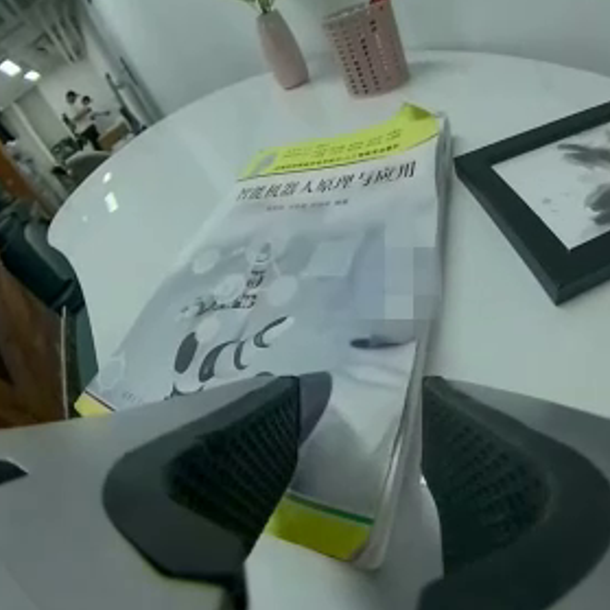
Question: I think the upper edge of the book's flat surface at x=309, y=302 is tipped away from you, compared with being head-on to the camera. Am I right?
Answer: Yes.

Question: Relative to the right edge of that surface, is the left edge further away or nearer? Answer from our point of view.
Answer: Further away.

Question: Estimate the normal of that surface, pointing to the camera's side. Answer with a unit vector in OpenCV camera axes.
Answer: [-0.44, -0.55, -0.71]

